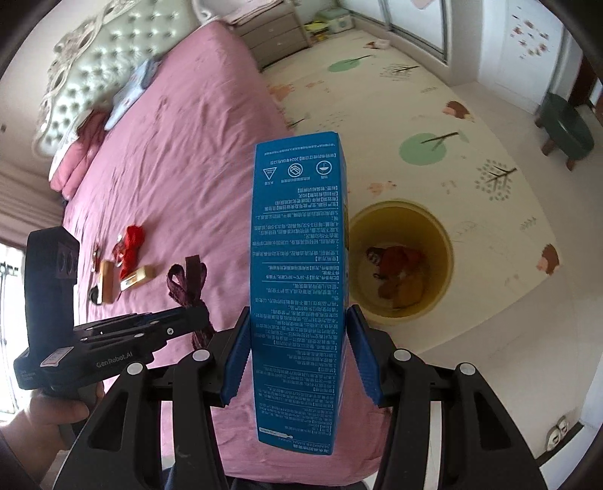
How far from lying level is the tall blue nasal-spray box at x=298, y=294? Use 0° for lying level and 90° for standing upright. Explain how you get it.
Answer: Ends: upper x=300, y=131; lower x=297, y=455
Axis, lower to upper (right, down, forward): (0.01, -0.99, 0.10)
Up: (-0.36, -0.24, -0.90)
Result: 8°
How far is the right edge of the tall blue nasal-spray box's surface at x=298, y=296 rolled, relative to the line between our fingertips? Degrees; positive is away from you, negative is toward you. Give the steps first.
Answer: Normal (right, down, forward): (-0.29, -0.10, -0.95)
Line between the fingertips: (1.00, 0.00, 0.01)
Result: -18
